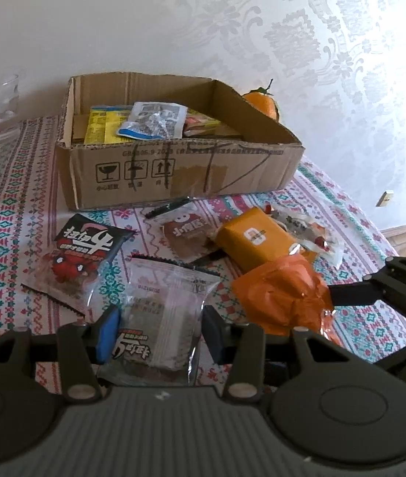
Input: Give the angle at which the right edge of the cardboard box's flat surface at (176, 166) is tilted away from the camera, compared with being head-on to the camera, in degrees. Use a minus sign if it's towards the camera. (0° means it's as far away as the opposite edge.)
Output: 21
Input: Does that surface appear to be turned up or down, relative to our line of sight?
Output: Down.
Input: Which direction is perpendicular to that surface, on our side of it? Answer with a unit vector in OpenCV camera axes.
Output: x=0.36, y=0.73, z=-0.59
